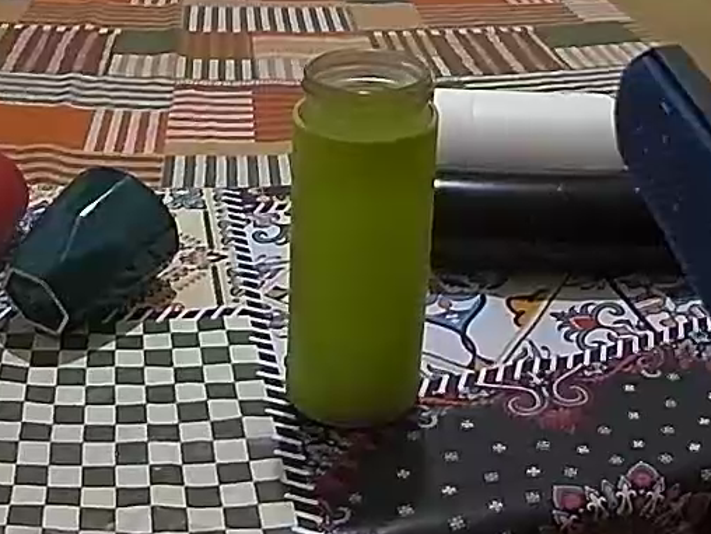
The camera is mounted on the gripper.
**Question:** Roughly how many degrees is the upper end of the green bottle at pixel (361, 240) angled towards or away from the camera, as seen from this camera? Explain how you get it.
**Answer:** Ends: upper (365, 51); lower (352, 426)
Axis, lower to upper (right, down, forward): (0.02, -0.85, -0.53)
Result: Towards by 32 degrees

